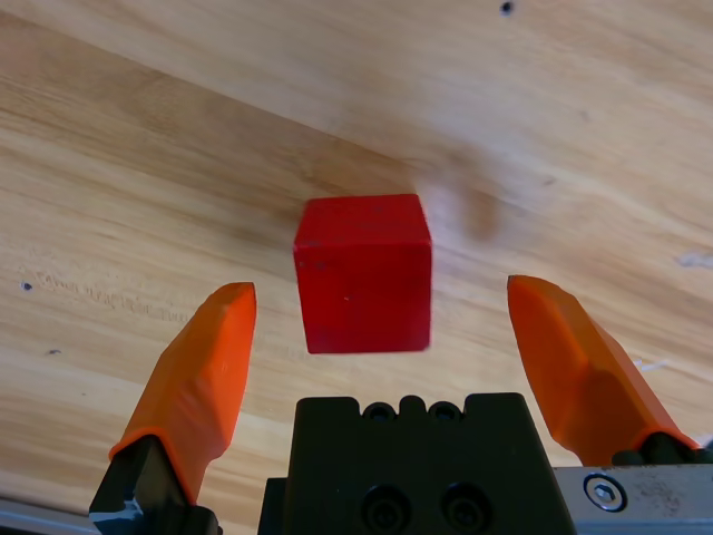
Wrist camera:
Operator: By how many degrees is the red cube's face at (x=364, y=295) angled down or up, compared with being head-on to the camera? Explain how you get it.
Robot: Normal (right, down, forward): x=-0.02, y=0.47, z=-0.88
Result: 32° down
